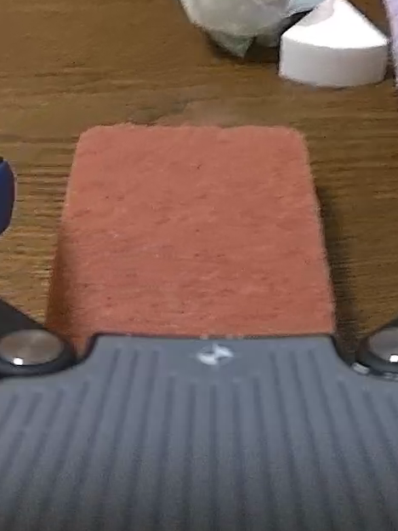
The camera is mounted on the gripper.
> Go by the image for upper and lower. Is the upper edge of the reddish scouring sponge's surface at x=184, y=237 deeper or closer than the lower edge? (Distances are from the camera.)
Deeper.
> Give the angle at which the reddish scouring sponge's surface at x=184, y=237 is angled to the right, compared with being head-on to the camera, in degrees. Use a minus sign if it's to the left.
-3
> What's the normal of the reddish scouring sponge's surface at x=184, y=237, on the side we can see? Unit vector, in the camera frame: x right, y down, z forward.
x=-0.03, y=-0.57, z=-0.82
